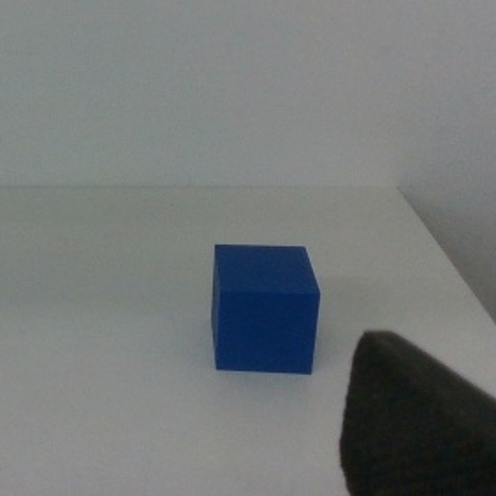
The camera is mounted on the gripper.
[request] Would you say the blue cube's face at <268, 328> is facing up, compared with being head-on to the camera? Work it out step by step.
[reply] Normal (right, down, forward): x=0.10, y=0.48, z=-0.87
Result: no
